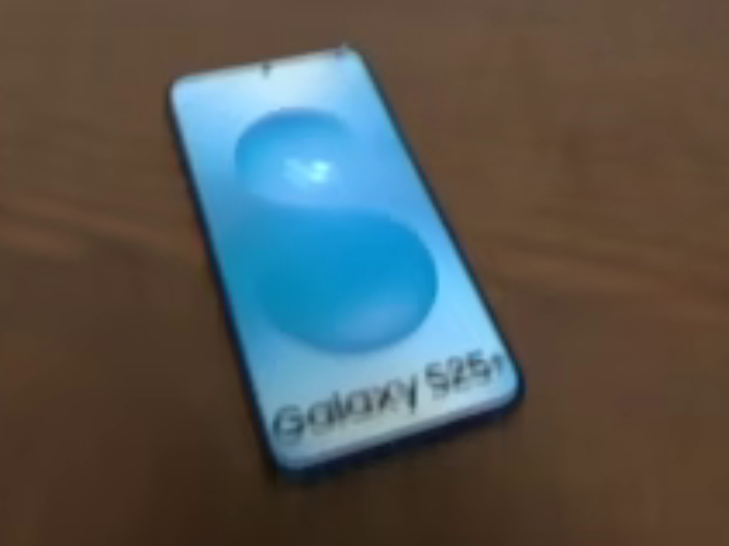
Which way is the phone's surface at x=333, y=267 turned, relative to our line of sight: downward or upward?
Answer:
Up
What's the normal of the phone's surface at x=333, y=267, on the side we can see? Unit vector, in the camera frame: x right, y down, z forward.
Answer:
x=0.06, y=-0.62, z=-0.78
